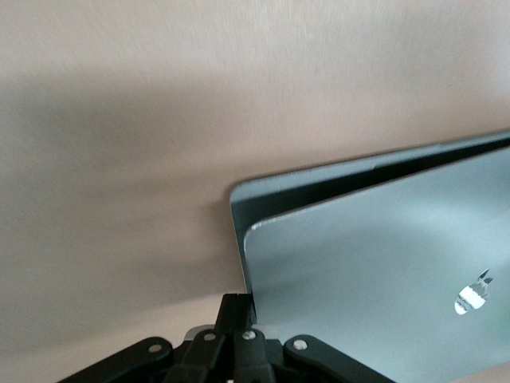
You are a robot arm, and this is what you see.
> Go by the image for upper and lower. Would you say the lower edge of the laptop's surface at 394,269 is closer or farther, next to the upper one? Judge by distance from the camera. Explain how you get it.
Normal (right, down, forward): [0.24, 0.41, -0.88]
Result: Farther.
